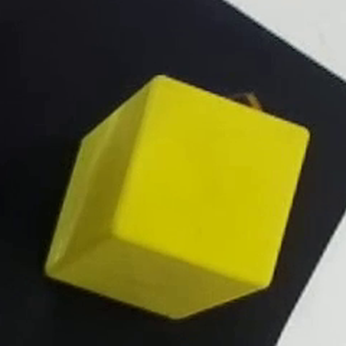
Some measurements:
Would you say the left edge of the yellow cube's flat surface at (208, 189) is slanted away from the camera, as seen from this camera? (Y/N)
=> N
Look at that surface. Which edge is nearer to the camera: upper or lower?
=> the lower edge
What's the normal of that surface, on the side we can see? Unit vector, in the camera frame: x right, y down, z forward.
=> [0.48, -0.27, -0.84]
